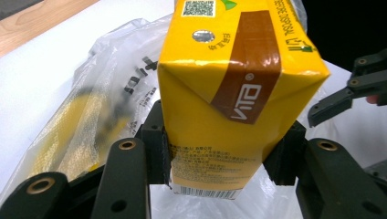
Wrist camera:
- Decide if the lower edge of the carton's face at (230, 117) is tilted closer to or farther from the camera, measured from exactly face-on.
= Farther.
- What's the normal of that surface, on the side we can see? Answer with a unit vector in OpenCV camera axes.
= x=-0.08, y=0.72, z=-0.68
